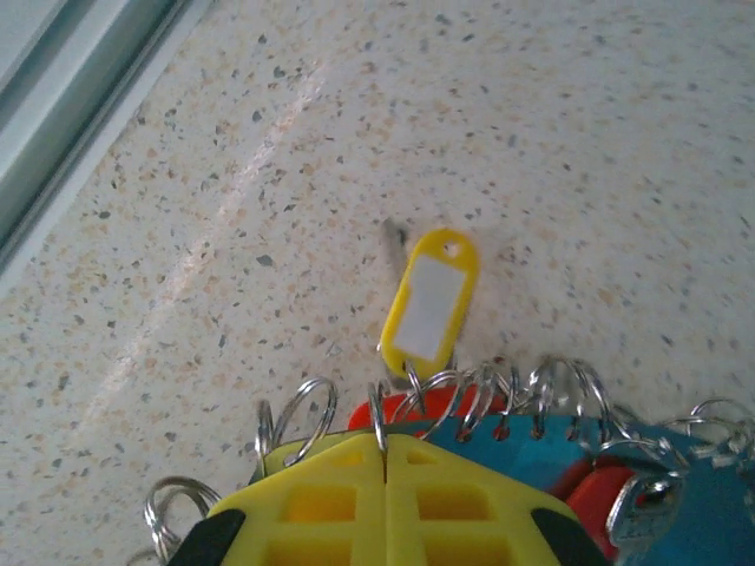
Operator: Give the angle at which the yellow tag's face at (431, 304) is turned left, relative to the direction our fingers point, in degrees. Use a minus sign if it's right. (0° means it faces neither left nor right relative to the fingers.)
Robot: -3
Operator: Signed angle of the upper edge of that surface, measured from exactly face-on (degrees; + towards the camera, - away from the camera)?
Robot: -3
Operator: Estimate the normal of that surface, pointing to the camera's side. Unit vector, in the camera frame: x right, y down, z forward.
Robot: x=0.03, y=-0.10, z=-0.99
